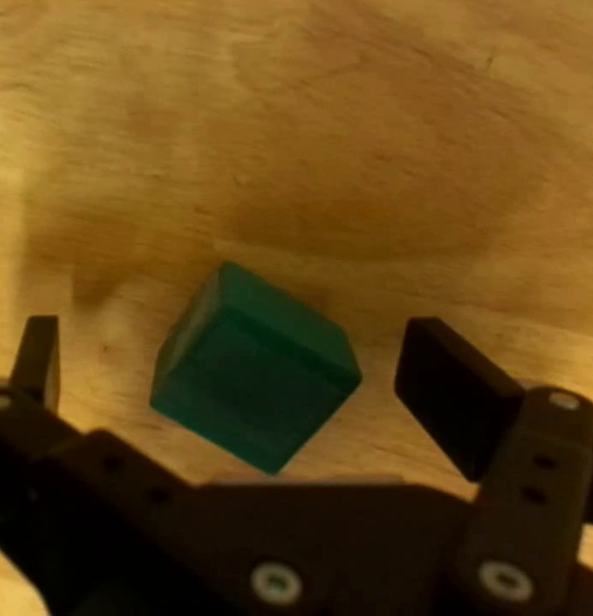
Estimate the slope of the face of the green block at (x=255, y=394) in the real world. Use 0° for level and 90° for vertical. 3 degrees.
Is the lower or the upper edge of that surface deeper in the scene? The lower edge.
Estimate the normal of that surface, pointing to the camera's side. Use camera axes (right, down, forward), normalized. [0.05, 0.37, -0.93]
